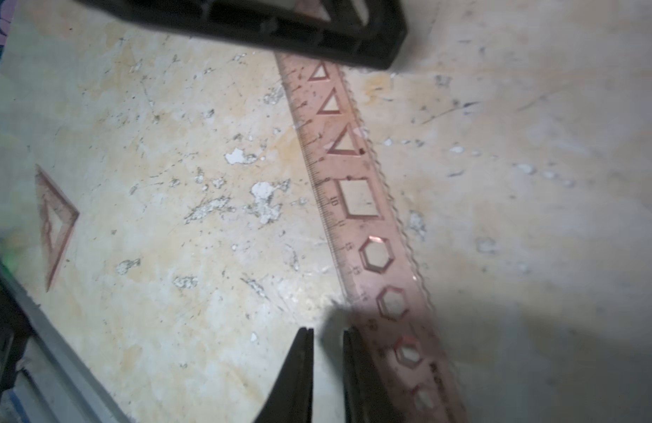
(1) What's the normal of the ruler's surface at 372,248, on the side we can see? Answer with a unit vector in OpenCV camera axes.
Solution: x=-0.38, y=-0.09, z=-0.92
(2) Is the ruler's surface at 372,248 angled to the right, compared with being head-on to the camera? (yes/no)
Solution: No.
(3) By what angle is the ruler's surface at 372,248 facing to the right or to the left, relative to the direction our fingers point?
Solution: Left by 26°.
